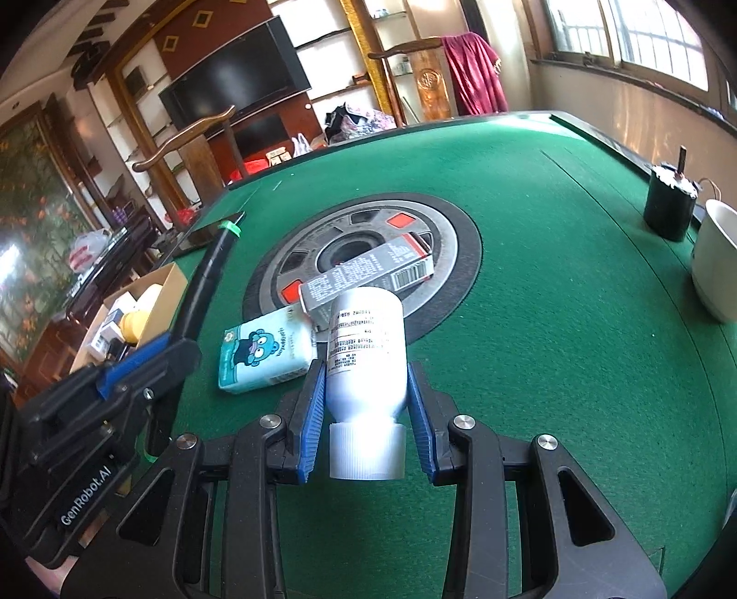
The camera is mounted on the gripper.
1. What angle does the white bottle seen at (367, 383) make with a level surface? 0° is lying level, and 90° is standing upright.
14°
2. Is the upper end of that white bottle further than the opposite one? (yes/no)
Yes
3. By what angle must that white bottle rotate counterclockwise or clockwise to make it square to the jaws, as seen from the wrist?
Turn it 1° clockwise
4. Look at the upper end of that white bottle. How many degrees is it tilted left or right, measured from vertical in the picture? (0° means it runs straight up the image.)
1° left
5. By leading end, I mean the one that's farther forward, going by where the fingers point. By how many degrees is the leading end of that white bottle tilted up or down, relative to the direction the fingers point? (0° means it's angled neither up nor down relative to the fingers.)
46° up
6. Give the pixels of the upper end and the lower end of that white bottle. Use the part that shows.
(365, 286) and (368, 480)
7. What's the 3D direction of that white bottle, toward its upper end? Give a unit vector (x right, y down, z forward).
(-0.02, -0.87, 0.50)
